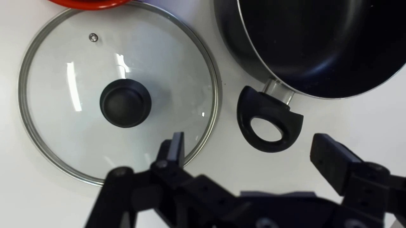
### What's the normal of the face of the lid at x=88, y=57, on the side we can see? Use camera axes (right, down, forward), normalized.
[0.23, 0.23, -0.95]

